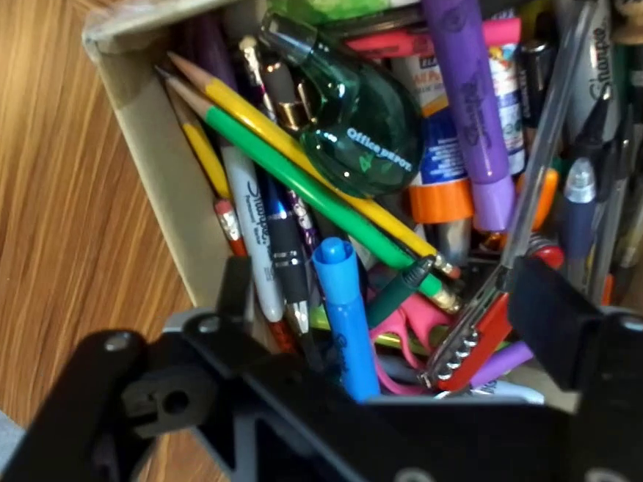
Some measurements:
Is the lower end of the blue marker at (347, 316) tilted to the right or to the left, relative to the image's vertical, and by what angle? to the right by 12°
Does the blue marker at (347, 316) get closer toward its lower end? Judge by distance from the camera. no
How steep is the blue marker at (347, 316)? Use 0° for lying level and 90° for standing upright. 3°
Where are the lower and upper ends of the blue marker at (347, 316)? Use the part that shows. (365, 400) and (330, 237)
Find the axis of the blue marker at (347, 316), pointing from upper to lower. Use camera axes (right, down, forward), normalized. (0.19, 0.85, 0.48)
